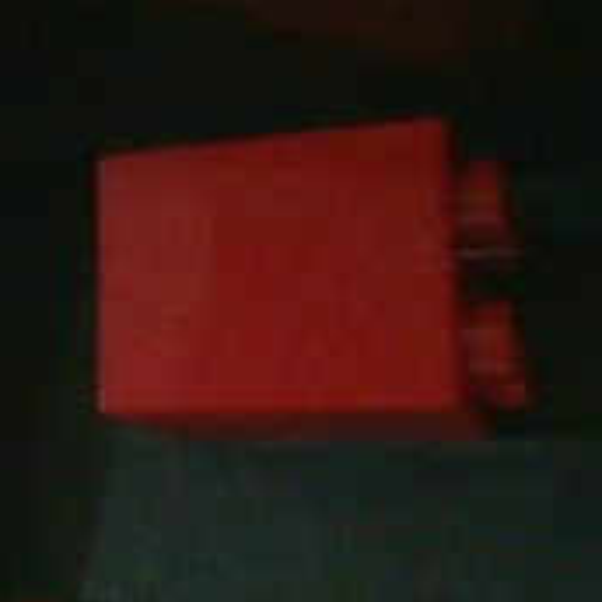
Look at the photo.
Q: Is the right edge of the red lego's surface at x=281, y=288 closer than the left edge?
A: yes
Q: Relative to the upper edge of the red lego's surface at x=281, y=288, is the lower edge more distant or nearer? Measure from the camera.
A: nearer
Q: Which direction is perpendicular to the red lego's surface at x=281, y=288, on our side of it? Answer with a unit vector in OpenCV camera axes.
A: x=-0.21, y=-0.16, z=-0.97
